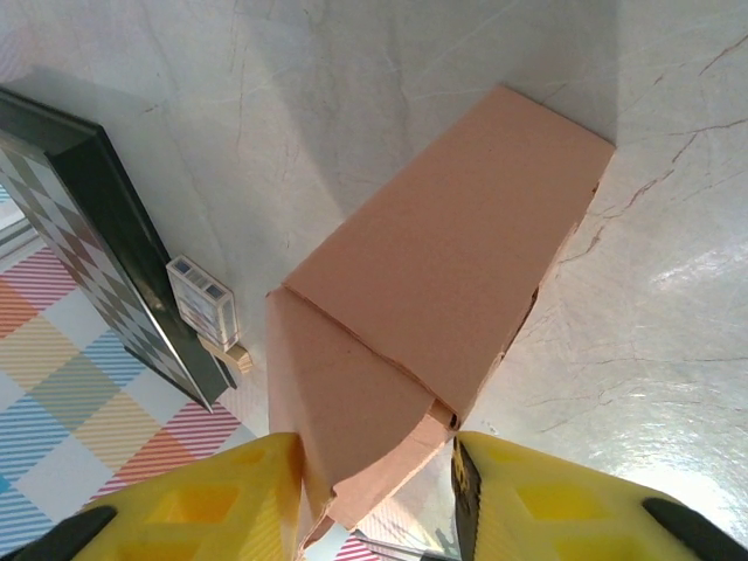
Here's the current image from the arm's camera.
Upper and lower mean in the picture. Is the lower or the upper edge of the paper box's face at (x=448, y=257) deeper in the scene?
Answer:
the upper edge
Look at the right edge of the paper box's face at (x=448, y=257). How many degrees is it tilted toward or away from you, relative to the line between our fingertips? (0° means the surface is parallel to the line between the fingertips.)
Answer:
9° away from me
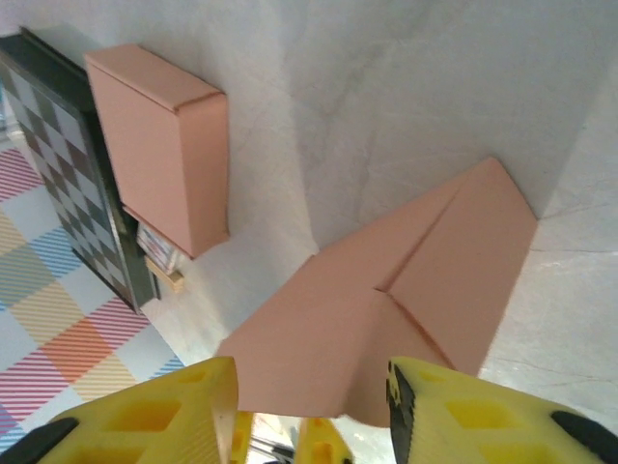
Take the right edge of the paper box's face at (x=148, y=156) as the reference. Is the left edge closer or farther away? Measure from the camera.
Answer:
farther away
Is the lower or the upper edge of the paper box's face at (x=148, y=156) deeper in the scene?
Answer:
the lower edge
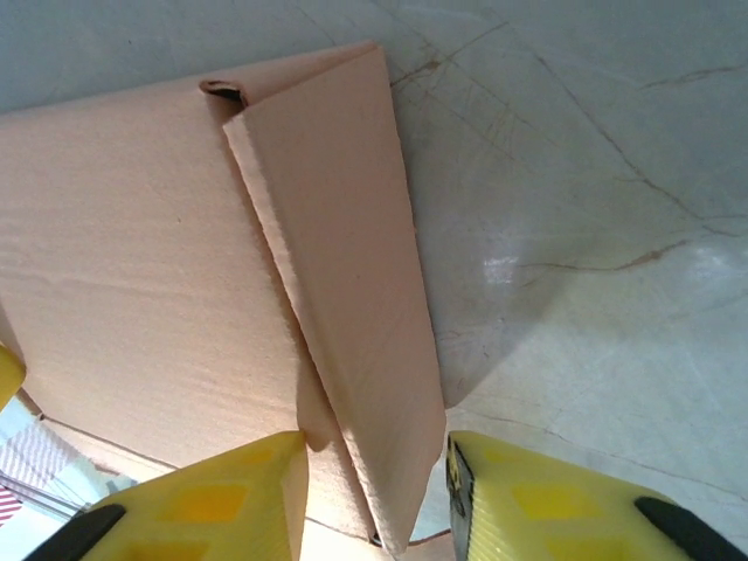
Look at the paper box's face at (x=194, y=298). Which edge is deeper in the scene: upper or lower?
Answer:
the lower edge
